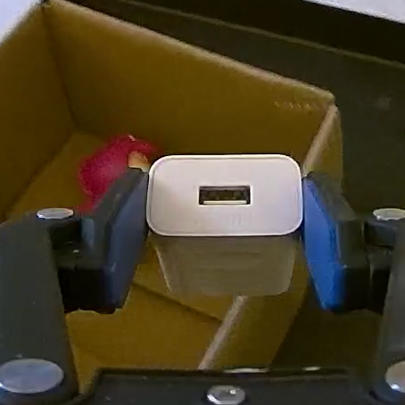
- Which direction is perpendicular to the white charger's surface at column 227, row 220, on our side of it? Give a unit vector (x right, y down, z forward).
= (-0.05, -0.34, -0.94)
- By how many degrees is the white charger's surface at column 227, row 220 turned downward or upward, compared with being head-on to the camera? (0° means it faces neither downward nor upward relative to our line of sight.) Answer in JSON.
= {"direction": "up", "degrees": 18}
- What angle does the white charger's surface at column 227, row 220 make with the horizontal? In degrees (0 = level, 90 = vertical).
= 9°
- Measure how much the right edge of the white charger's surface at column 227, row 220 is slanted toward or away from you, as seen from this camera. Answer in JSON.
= {"direction": "toward", "degrees": 1}
